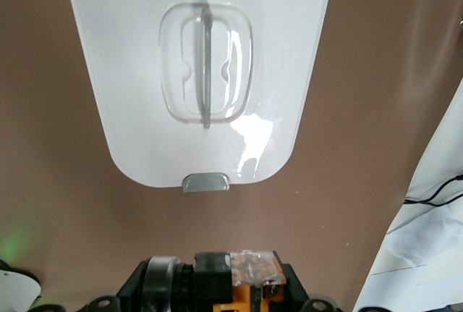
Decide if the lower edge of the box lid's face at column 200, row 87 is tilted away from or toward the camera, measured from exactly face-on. Away from the camera.
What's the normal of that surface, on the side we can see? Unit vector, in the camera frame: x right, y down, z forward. [0.13, 0.56, -0.82]
